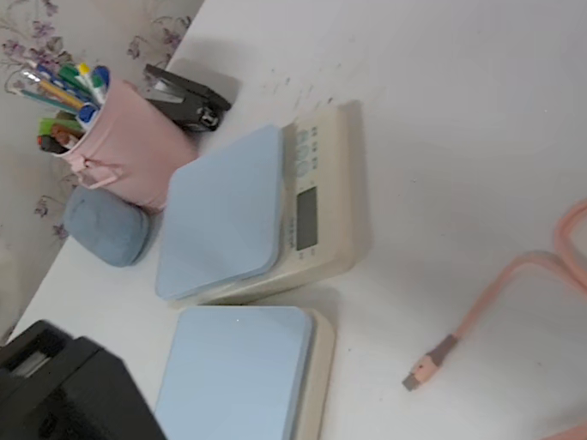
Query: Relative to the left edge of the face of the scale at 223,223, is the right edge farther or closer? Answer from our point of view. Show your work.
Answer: Normal (right, down, forward): [-0.56, -0.44, -0.71]
Result: closer
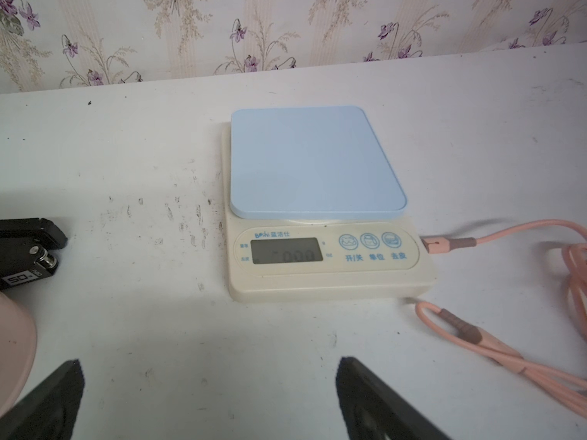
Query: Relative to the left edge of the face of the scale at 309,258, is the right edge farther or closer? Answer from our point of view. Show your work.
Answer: Normal (right, down, forward): [0.20, -0.53, -0.83]
Result: farther
